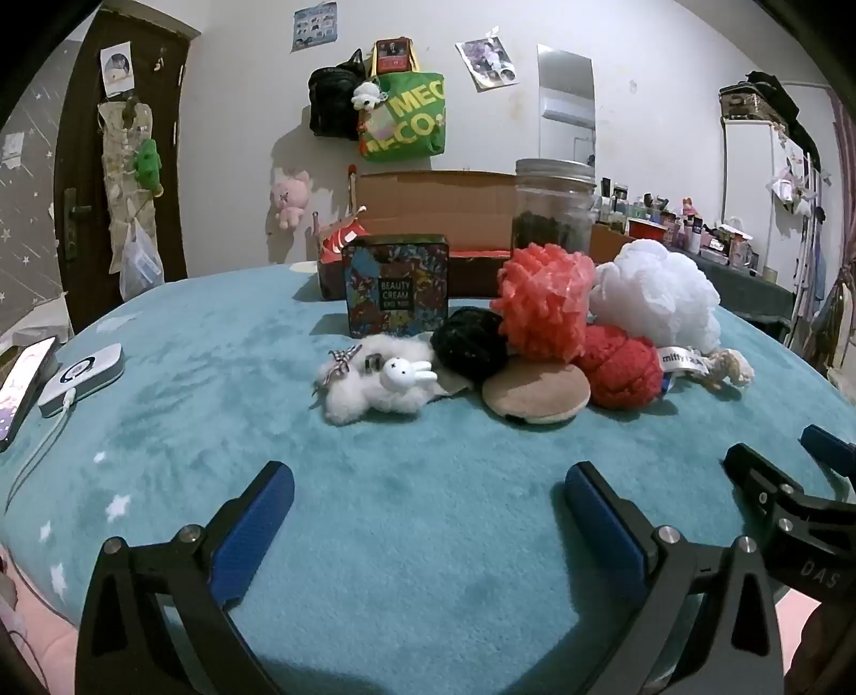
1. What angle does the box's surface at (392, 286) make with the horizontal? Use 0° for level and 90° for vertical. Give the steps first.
Normal (right, down, forward): [-0.03, 0.47, -0.88]
Up: [0.01, -0.90, -0.44]
Result: 88 degrees
